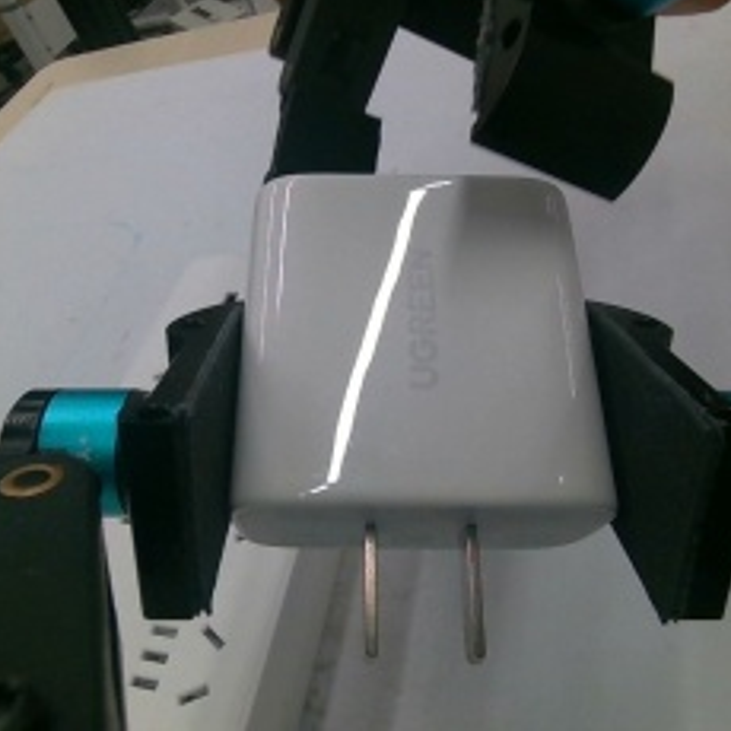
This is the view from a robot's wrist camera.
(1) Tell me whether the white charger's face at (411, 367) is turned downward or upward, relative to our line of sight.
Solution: Upward.
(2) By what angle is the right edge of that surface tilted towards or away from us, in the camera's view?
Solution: Away from us by 4°.
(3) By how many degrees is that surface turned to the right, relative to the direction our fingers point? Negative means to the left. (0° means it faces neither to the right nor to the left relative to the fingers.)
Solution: -1
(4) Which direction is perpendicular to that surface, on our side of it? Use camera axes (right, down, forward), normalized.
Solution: x=0.01, y=-0.43, z=-0.90
